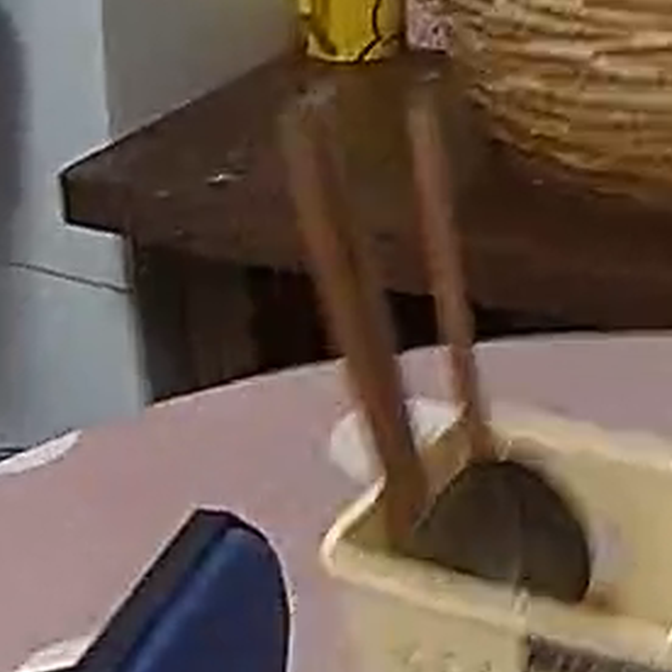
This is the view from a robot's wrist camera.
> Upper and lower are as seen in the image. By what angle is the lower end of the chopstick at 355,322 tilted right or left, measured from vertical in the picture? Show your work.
Ends: lower 426,538; upper 293,103
Result: right by 17°
